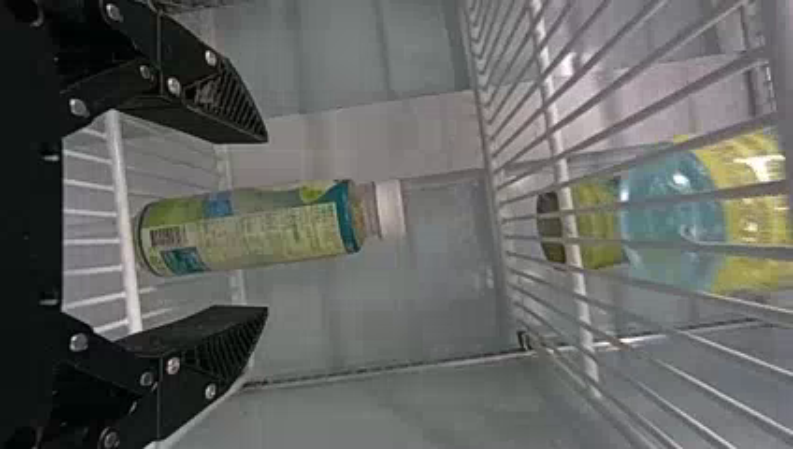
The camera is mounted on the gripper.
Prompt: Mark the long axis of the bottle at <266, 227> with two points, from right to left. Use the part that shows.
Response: <377, 211> and <136, 246>

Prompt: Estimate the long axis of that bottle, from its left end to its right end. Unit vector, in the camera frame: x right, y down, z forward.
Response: x=0.99, y=-0.14, z=-0.03

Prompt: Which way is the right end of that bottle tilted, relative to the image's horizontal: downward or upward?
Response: Up

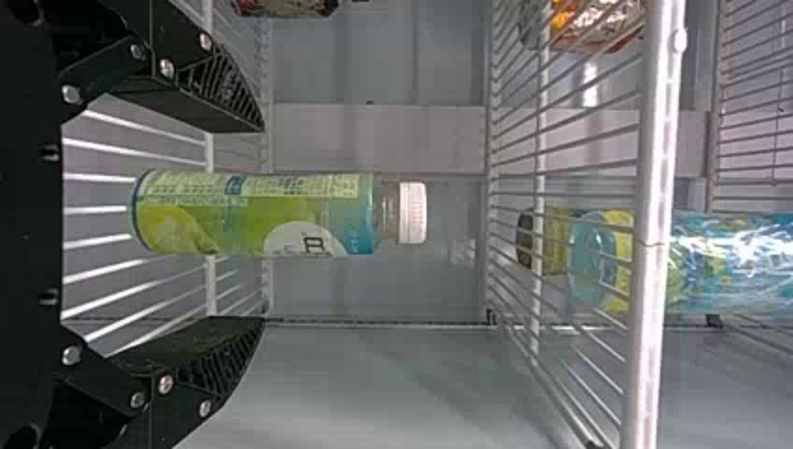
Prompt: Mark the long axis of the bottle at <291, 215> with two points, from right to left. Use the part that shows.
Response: <425, 216> and <131, 215>

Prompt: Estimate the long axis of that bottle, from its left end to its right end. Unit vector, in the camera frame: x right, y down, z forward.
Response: x=1.00, y=0.00, z=0.04

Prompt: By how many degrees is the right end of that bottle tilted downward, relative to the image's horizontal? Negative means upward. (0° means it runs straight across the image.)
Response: 0

